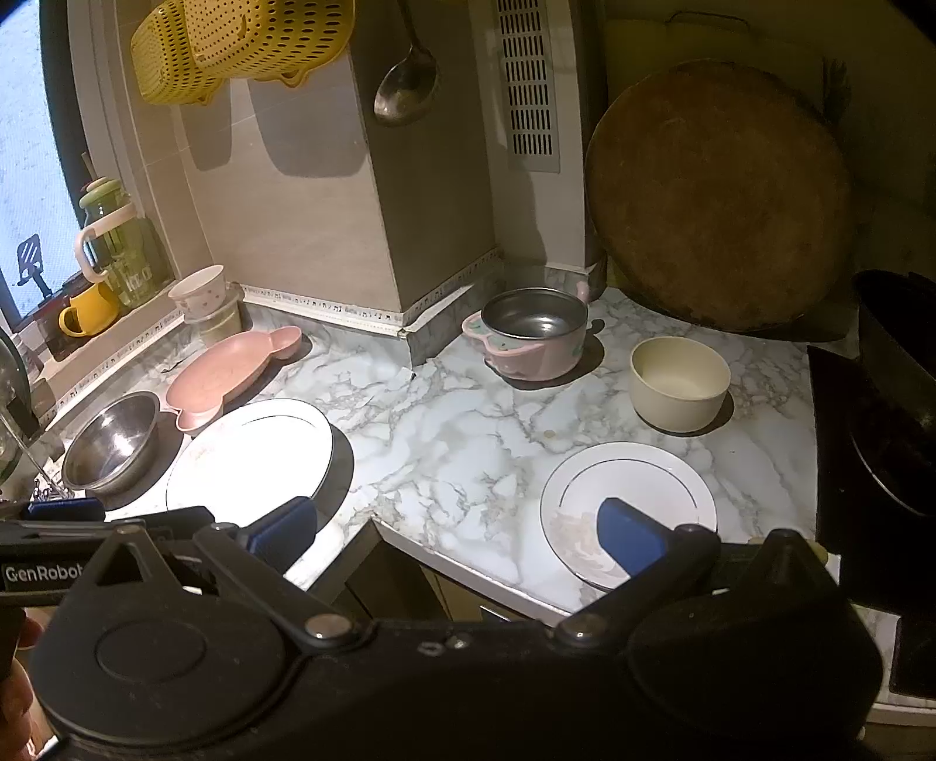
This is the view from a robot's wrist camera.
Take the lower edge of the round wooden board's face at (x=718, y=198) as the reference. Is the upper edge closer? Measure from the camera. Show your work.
Normal (right, down, forward): x=-0.49, y=0.60, z=-0.63
Result: Yep.
